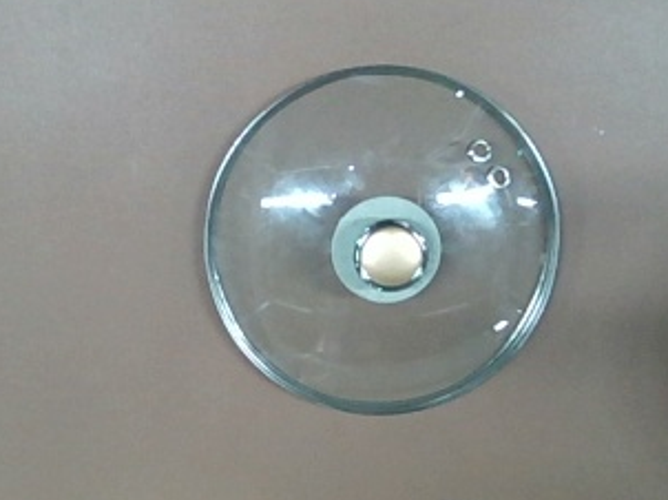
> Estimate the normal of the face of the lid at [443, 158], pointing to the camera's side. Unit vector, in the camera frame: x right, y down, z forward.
[0.06, 0.17, -0.98]
